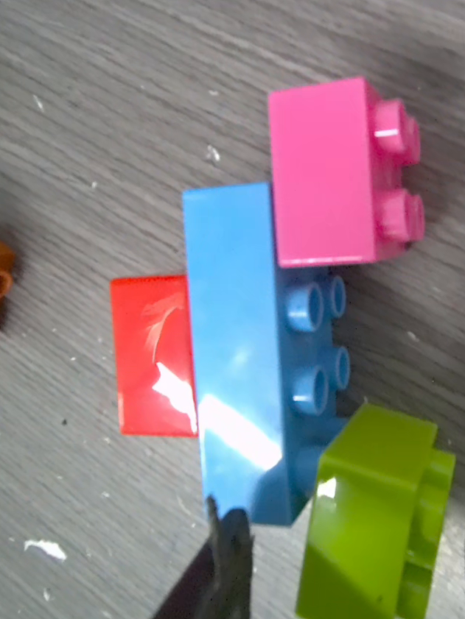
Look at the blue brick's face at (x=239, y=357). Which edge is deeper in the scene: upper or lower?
Lower.

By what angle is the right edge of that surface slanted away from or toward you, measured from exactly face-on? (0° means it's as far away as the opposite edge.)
Toward by 29 degrees.

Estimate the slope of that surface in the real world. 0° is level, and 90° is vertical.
4 degrees.

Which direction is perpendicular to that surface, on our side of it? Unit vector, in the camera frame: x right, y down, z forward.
x=-0.49, y=0.11, z=-0.87

